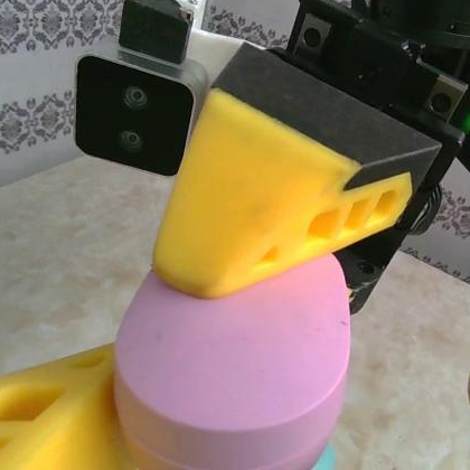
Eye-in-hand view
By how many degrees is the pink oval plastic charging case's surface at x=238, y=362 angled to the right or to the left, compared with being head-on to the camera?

To the right by 1°.

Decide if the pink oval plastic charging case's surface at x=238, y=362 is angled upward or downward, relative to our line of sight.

Upward.

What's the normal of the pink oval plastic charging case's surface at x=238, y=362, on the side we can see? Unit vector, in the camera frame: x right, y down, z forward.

x=0.02, y=-0.80, z=-0.59

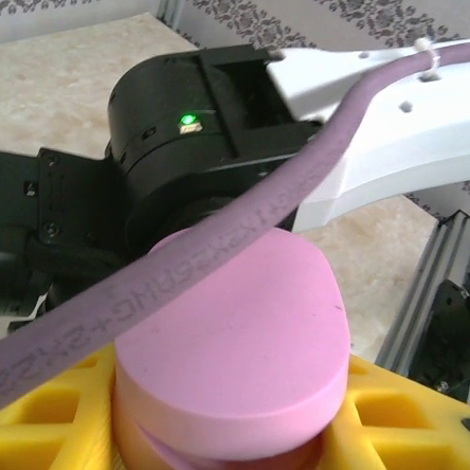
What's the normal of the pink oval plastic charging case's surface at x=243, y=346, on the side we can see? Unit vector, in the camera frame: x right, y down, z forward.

x=0.04, y=-0.76, z=-0.65

